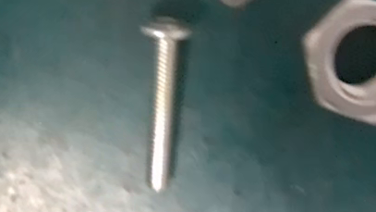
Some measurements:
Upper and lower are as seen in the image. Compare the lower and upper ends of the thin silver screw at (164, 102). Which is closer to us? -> upper
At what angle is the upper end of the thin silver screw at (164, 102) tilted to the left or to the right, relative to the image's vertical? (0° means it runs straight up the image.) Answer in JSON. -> {"direction": "right", "degrees": 4}
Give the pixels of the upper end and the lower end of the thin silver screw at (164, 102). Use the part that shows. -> (170, 17) and (158, 191)
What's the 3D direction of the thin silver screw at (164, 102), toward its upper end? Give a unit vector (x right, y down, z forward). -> x=0.08, y=-0.96, z=-0.26
